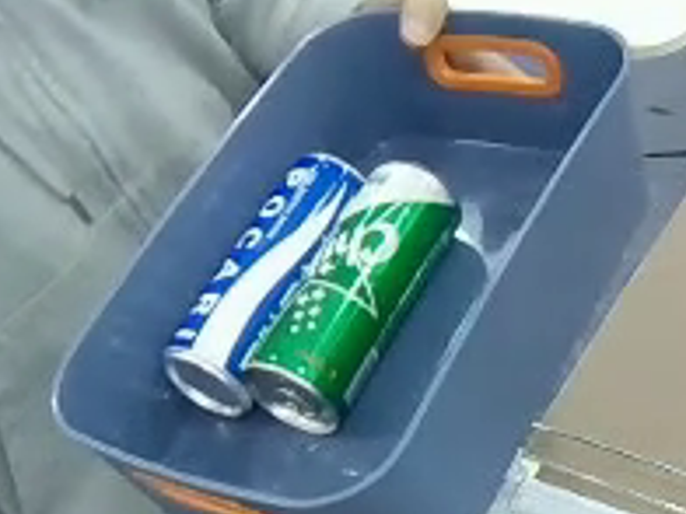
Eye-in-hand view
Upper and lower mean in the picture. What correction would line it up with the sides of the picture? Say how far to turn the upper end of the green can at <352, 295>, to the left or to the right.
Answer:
turn it 31 degrees to the left
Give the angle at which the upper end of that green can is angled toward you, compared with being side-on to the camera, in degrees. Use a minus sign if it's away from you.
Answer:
-24
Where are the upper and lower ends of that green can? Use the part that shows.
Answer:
<429, 173> and <278, 419>
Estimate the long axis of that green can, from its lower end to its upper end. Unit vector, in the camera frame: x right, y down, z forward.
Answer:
(0.48, -0.76, 0.43)
